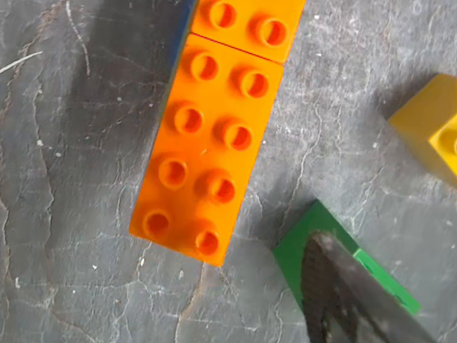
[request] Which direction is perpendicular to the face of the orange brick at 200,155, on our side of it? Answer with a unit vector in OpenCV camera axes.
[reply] (0.14, 0.32, -0.94)
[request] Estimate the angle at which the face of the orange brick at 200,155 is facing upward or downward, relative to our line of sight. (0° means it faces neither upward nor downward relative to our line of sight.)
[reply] 17 degrees down.
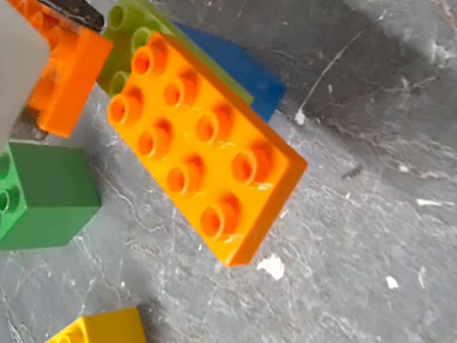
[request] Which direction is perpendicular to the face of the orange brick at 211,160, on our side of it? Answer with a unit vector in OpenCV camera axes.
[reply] (-0.59, -0.04, -0.80)
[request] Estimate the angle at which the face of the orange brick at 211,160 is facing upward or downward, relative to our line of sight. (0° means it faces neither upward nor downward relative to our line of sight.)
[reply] 4 degrees up.
